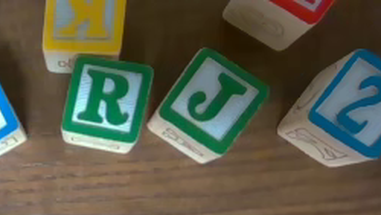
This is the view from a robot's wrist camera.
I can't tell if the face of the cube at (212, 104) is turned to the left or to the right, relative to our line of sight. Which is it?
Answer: right
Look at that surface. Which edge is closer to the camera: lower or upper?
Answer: lower
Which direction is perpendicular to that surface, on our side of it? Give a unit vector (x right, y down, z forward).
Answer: x=0.17, y=-0.20, z=-0.97
